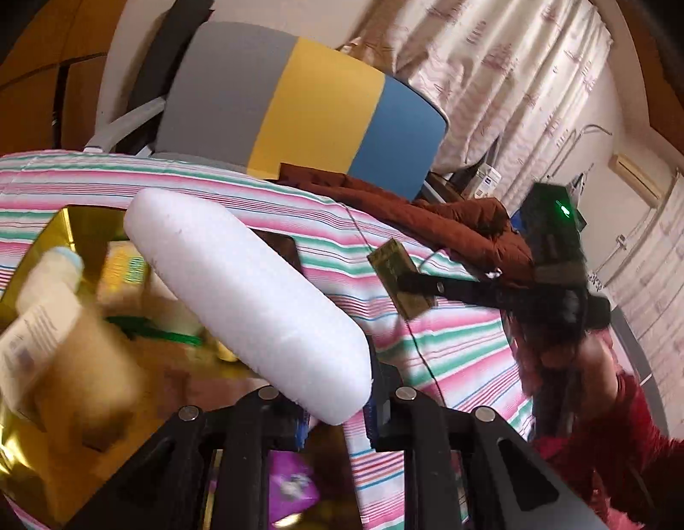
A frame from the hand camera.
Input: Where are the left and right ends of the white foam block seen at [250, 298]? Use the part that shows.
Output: [146, 185] and [369, 398]
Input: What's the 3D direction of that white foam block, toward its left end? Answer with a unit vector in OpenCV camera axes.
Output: x=-0.73, y=-0.68, z=-0.07
